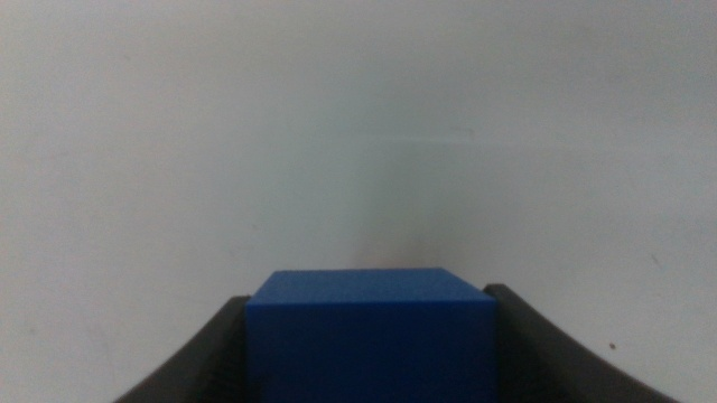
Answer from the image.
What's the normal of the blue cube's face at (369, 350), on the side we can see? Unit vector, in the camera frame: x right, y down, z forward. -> x=0.08, y=-0.08, z=-0.99
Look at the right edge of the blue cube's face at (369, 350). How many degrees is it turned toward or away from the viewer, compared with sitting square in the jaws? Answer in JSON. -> {"direction": "away", "degrees": 6}
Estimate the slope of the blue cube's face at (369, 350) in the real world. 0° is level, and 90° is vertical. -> 7°.
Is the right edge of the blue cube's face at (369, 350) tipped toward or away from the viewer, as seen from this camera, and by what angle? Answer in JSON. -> {"direction": "away", "degrees": 6}
